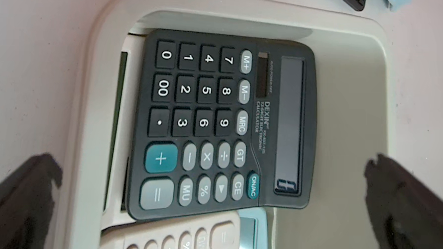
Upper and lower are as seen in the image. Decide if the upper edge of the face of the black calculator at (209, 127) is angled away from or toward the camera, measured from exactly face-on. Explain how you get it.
Normal (right, down, forward): (0.47, 0.21, -0.85)
Result: toward the camera
